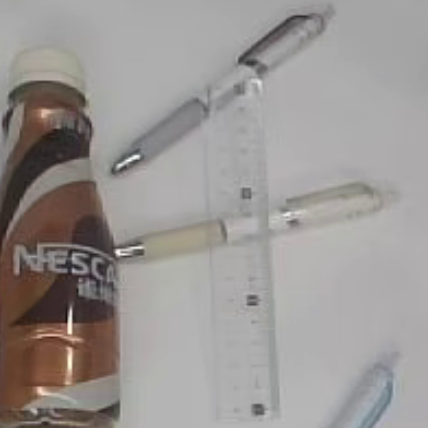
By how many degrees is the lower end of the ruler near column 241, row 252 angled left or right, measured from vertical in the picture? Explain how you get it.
Ends: lower column 250, row 420; upper column 231, row 78
Result: Right by 3°.
